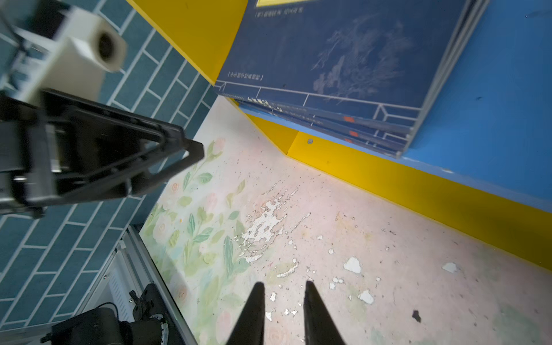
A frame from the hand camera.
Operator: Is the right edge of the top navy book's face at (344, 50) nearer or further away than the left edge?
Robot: nearer
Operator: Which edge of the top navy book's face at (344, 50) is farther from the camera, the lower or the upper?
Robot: upper
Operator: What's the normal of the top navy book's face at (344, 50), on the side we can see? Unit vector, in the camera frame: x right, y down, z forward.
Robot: x=-0.52, y=-0.28, z=-0.81
